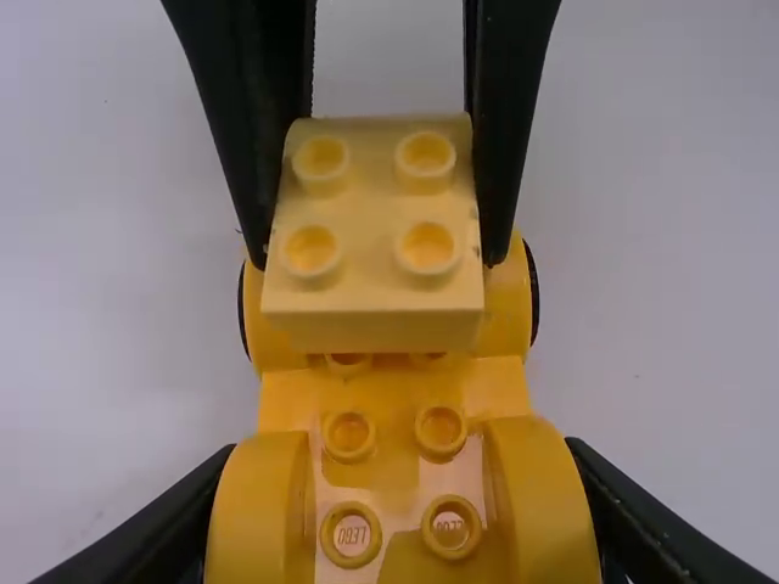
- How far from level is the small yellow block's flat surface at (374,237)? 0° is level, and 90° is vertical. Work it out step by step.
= Normal (right, down, forward): (-0.05, -0.40, -0.92)
Up: (-0.05, -0.53, -0.85)
Result: 8°
